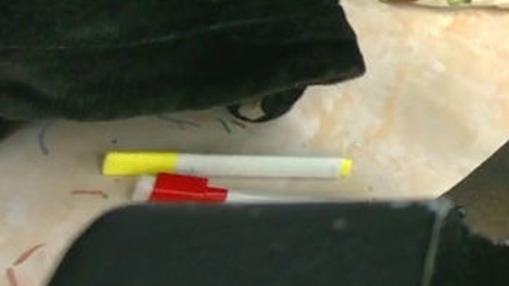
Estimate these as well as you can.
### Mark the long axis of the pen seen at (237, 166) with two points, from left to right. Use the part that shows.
(103, 162) and (351, 169)

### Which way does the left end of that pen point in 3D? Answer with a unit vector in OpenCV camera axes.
(-0.96, -0.10, -0.25)

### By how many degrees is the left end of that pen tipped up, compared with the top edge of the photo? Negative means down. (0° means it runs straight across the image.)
2

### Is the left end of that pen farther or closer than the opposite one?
closer

